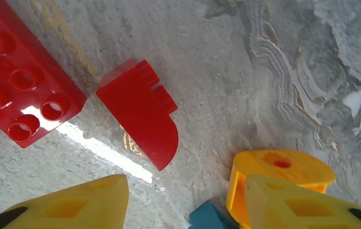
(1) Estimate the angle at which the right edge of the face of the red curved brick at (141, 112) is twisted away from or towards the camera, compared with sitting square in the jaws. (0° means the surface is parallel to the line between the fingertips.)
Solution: 17 degrees away
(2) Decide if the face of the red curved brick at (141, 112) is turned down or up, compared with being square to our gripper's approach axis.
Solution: up
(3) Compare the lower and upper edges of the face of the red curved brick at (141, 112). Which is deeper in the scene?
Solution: lower
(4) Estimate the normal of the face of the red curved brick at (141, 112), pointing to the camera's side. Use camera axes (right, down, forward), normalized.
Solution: (0.26, 0.29, -0.92)
